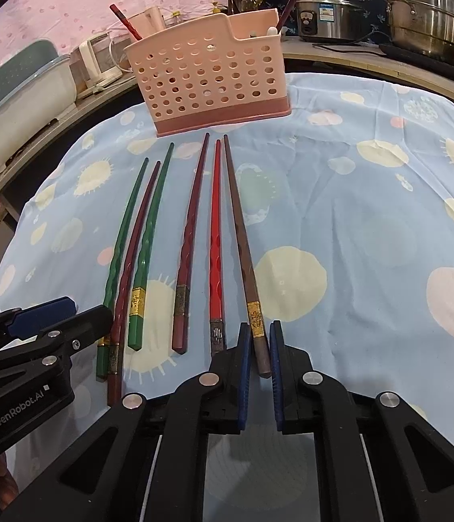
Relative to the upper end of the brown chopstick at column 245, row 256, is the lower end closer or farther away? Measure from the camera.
closer
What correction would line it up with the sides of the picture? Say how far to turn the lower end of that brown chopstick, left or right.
turn it left by 10 degrees
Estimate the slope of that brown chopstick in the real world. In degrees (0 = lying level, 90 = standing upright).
1 degree
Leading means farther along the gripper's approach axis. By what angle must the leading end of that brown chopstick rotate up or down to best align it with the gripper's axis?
turn it down by 41 degrees
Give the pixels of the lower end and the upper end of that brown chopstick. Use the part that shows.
column 267, row 378 and column 225, row 135
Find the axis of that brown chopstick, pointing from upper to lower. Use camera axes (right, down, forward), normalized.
[0.09, 0.79, -0.61]
